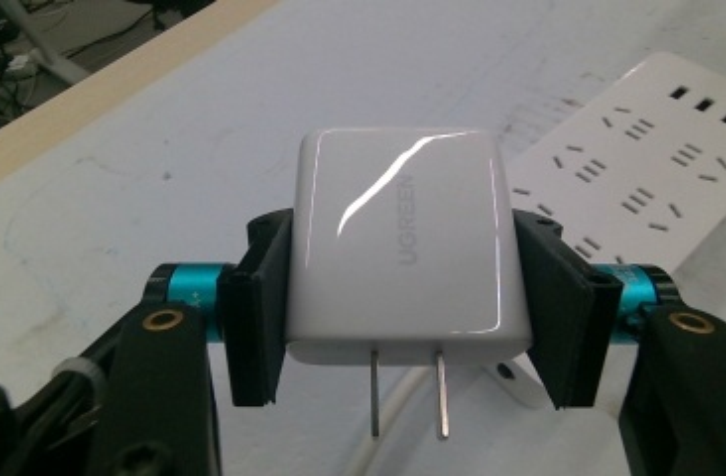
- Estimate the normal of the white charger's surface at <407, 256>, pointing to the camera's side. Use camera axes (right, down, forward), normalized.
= (-0.02, -0.44, -0.90)
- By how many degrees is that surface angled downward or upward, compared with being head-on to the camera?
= Up by 24 degrees.
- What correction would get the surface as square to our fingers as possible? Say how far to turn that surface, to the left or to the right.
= Turn it right by 2 degrees.
